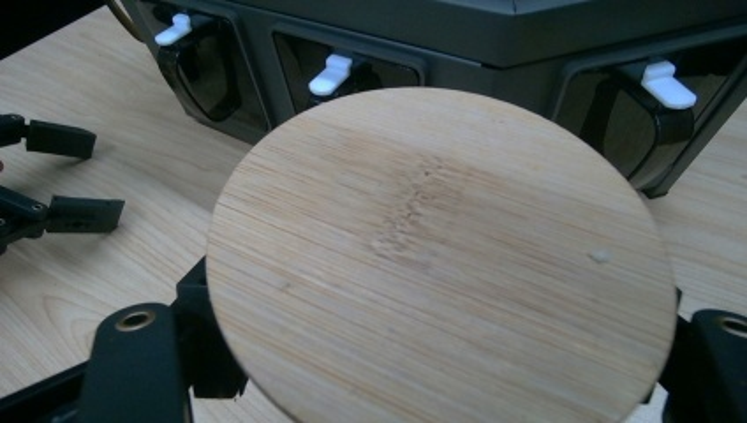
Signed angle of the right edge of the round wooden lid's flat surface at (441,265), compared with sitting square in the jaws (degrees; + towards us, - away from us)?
1
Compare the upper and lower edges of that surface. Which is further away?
upper
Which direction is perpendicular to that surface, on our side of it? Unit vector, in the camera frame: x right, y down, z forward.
x=-0.01, y=-0.59, z=-0.81
